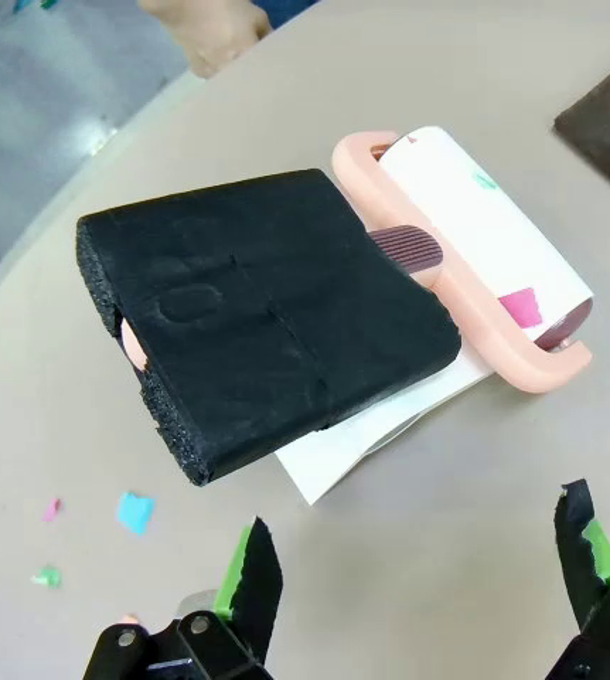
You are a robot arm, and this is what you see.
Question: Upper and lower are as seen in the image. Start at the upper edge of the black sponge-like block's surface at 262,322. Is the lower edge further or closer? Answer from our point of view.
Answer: Closer.

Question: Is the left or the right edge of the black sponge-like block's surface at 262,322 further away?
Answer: Right.

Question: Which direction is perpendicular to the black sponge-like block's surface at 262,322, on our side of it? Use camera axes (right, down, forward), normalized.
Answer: (0.26, -0.55, -0.79)

